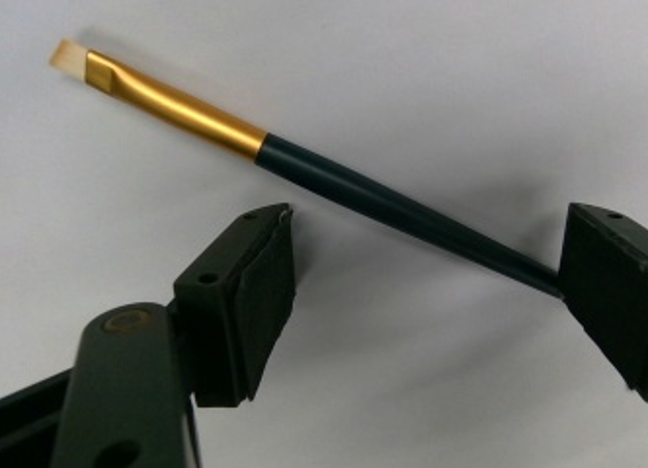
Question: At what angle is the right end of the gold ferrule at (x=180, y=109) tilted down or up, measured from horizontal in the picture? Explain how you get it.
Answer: Ends: right (x=260, y=145); left (x=82, y=64)
Result: down by 24°

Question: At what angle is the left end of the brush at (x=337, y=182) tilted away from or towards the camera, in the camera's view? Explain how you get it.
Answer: Ends: left (x=54, y=51); right (x=562, y=287)
Axis, right to left (right, down, forward): x=-0.91, y=-0.40, z=-0.10
Result: towards the camera by 7°

